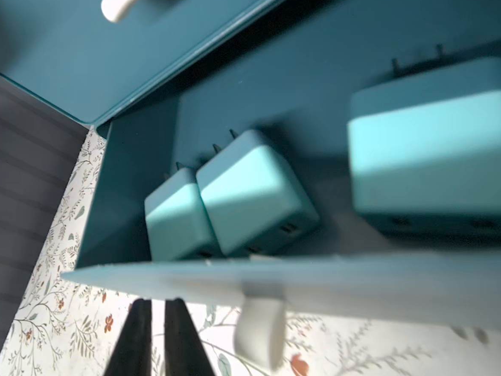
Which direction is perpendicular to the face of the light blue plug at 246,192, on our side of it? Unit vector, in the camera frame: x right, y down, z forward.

(-0.48, -0.17, -0.86)

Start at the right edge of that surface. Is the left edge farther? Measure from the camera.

yep

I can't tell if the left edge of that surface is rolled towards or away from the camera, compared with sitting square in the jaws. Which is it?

away

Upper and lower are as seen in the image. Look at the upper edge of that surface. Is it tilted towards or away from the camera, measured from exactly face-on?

away

